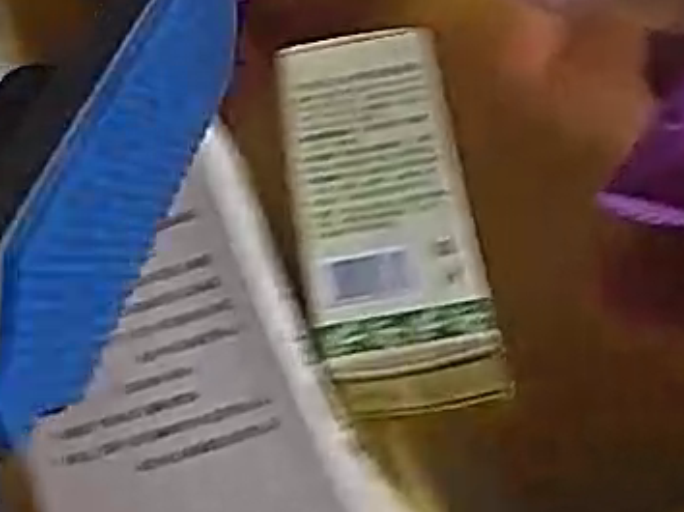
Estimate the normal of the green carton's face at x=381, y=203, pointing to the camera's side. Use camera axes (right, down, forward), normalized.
(-0.18, -0.37, -0.91)
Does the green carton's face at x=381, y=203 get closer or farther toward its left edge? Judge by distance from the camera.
farther
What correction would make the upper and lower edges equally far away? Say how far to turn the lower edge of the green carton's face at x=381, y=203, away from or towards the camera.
turn it 25 degrees away from the camera
